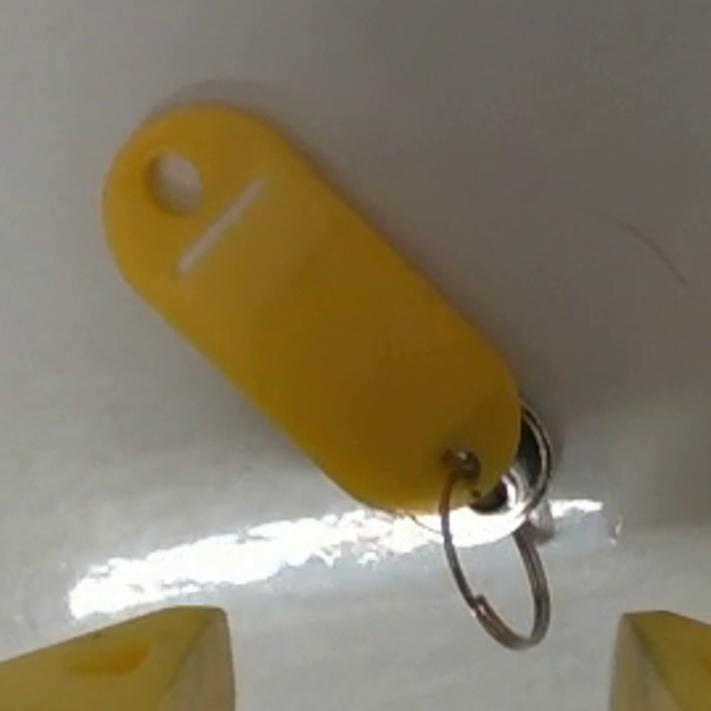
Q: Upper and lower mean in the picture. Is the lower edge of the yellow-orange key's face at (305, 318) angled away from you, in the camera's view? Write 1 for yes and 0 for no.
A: 1
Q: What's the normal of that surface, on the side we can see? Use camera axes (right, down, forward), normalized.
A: [-0.18, 0.29, -0.94]
